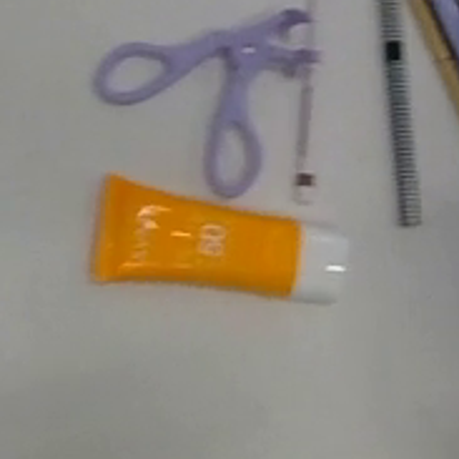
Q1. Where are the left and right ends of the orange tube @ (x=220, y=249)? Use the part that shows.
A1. (x=95, y=227) and (x=344, y=271)

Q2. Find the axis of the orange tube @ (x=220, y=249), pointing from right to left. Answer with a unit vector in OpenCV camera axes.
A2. [-0.93, -0.18, -0.32]

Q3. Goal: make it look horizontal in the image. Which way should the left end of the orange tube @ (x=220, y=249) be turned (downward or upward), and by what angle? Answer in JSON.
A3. {"turn": "down", "degrees": 10}

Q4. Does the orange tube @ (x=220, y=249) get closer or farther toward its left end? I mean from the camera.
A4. Closer

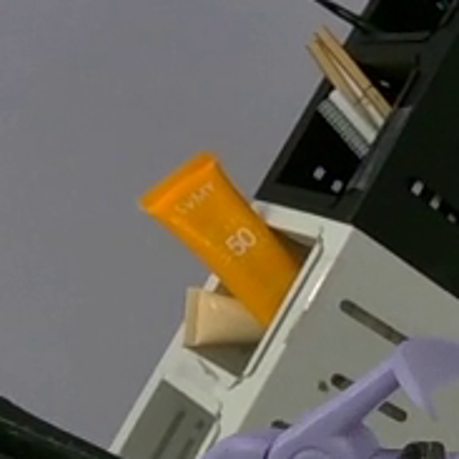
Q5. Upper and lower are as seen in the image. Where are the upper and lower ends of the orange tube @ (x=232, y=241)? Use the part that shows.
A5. (x=172, y=173) and (x=290, y=306)

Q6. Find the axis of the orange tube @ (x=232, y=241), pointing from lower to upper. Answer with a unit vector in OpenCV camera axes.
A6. [-0.64, -0.74, 0.19]

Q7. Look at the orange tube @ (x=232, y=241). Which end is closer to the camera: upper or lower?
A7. Lower

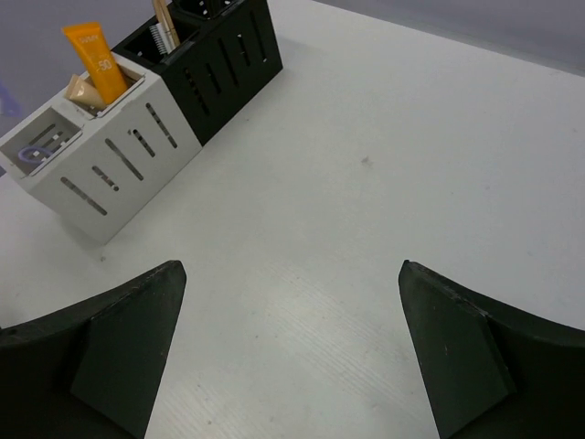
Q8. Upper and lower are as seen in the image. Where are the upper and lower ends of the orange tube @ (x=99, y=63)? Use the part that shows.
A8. (x=77, y=23) and (x=119, y=99)

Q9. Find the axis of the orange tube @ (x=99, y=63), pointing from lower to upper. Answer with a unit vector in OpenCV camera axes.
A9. [-0.36, -0.85, -0.39]

